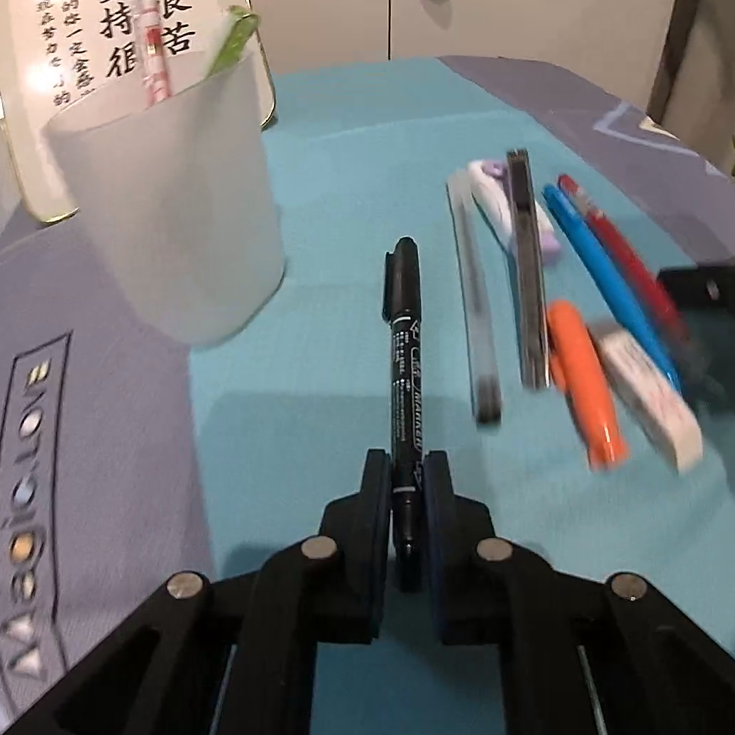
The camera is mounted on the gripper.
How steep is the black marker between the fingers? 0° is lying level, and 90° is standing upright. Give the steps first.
Ends: upper x=404, y=237; lower x=407, y=591
Axis, lower to upper (right, down, forward): [0.05, -0.81, 0.59]
Up: [-0.05, -0.57, -0.82]
Result: 1 degree.
